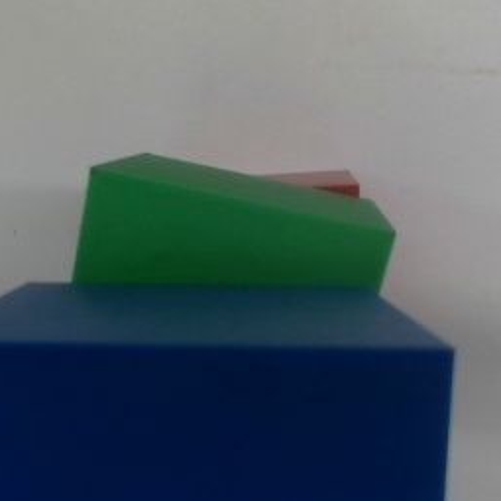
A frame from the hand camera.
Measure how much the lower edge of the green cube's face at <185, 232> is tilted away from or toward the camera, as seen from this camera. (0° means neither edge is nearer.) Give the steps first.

Normal (right, down, forward): x=0.04, y=0.24, z=-0.97
Result: 13° away from the camera

